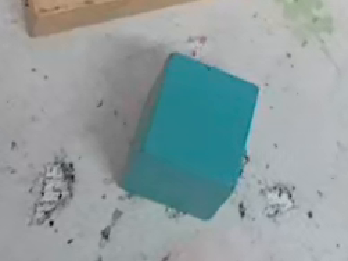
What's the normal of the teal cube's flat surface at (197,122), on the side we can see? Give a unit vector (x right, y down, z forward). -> (0.23, -0.33, -0.91)
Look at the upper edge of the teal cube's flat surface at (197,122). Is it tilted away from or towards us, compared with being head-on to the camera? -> Away.
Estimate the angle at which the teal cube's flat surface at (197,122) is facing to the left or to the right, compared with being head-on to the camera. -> Right by 15 degrees.
